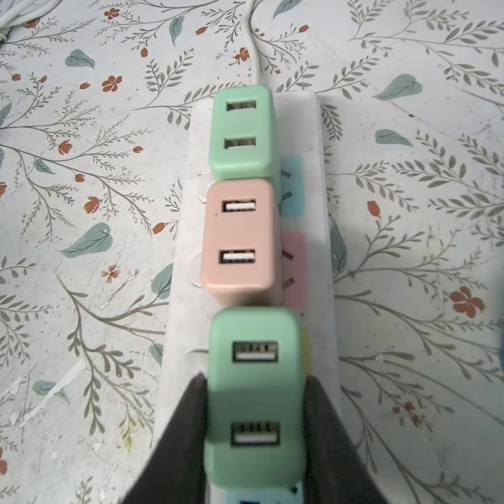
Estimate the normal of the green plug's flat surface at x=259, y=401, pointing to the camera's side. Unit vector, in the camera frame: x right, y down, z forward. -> x=-0.01, y=-0.21, z=-0.98
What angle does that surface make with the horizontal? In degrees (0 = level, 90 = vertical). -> 9 degrees
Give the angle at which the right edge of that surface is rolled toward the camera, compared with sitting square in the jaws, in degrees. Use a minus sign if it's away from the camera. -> 0
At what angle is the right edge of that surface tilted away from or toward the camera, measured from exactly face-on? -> away by 1 degree
